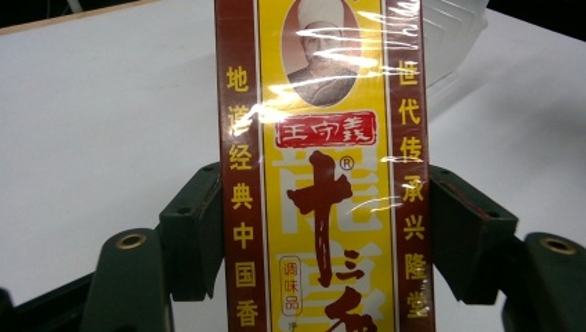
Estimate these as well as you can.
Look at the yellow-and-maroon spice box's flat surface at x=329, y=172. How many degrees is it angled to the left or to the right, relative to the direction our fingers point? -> 0°.
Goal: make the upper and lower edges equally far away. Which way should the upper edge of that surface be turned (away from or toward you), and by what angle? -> 0°.
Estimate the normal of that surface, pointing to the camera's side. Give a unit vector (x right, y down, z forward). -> (-0.01, -0.03, -1.00)
